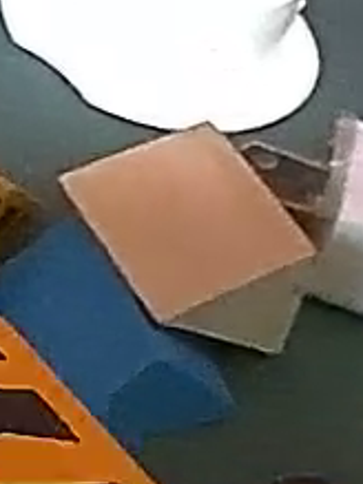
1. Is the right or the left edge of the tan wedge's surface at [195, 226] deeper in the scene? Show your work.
Normal (right, down, forward): [0.14, -0.60, -0.79]
Result: Right
